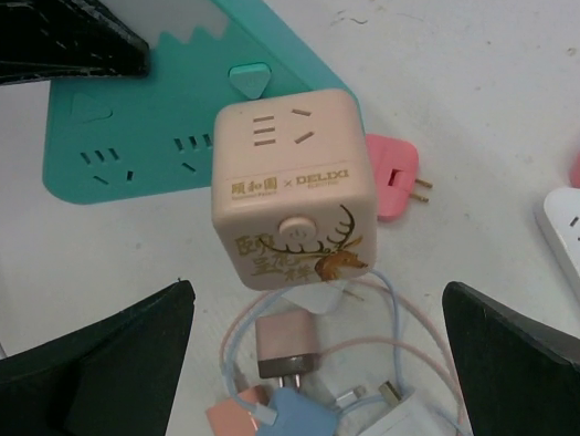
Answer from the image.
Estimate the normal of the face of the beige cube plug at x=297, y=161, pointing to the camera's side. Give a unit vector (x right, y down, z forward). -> (-0.15, -0.58, -0.80)
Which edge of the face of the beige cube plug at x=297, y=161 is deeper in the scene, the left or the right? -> Left
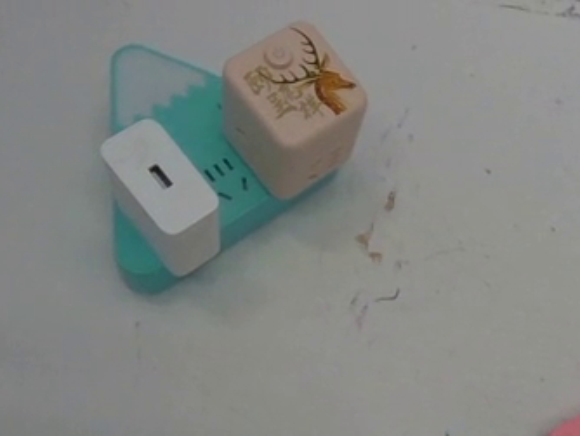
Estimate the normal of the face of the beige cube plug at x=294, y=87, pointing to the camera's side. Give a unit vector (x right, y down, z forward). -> (0.07, -0.43, -0.90)
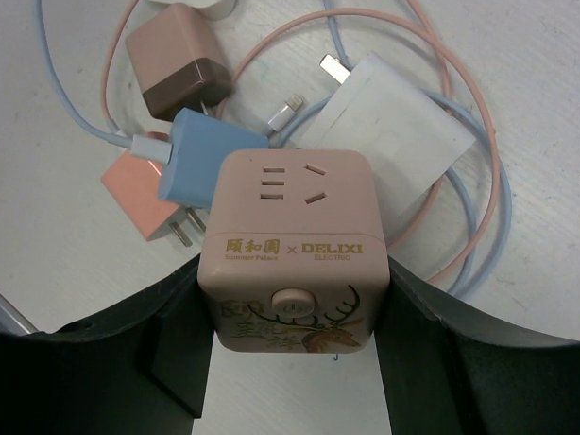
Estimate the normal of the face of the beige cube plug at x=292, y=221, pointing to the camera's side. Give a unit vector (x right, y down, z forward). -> (-0.03, -0.62, -0.79)
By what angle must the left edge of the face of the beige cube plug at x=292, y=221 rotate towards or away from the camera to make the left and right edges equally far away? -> Turn it towards the camera by 2 deg
